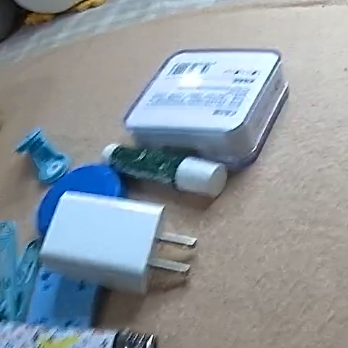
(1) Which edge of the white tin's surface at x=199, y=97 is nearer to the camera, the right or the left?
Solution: The right edge
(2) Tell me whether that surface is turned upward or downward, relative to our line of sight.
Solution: Upward
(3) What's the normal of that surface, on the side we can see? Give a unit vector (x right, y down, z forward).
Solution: x=-0.35, y=-0.63, z=-0.69
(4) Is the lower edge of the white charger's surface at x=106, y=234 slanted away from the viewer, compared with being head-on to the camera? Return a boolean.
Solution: False
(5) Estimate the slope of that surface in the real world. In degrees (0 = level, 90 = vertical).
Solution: 21 degrees
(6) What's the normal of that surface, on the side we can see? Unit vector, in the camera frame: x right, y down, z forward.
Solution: x=-0.03, y=-0.55, z=-0.84
